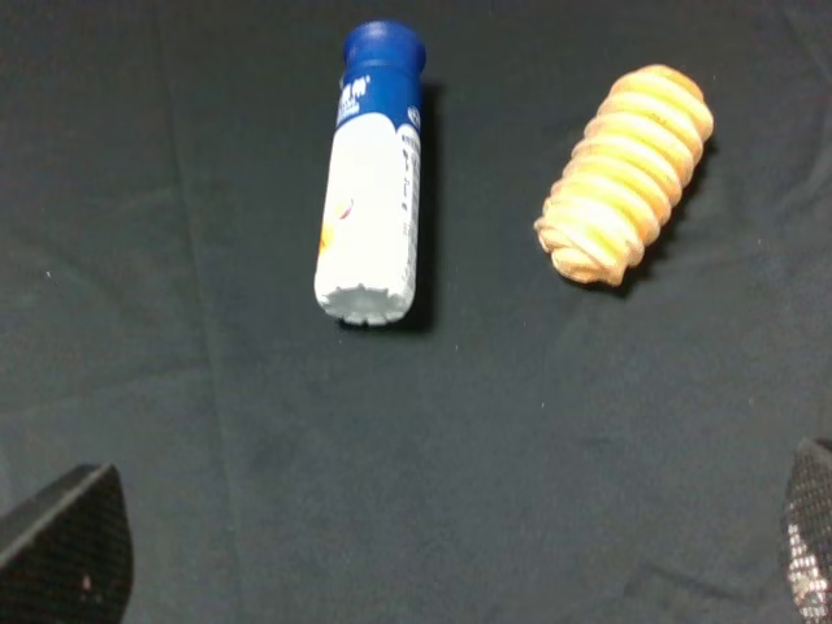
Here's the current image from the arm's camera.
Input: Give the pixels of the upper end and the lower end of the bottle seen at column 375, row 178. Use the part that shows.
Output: column 389, row 21 and column 361, row 325
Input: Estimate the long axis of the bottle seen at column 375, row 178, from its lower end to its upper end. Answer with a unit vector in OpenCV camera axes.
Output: [0.05, -0.88, 0.46]
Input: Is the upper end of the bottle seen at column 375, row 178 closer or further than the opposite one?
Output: further
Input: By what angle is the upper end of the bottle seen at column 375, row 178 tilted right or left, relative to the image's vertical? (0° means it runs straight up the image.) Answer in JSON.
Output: {"direction": "right", "degrees": 5}
